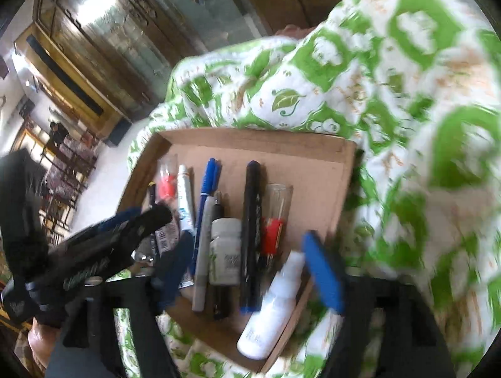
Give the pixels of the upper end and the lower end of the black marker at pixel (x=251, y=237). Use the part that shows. (x=253, y=160) and (x=249, y=313)
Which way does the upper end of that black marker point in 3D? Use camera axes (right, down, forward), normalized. [0.03, -0.86, 0.51]
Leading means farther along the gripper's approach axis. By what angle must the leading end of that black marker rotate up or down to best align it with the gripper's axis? Turn it down by 42 degrees.
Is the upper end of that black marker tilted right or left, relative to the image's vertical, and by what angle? Right by 2 degrees.
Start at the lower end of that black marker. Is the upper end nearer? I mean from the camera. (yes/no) No.
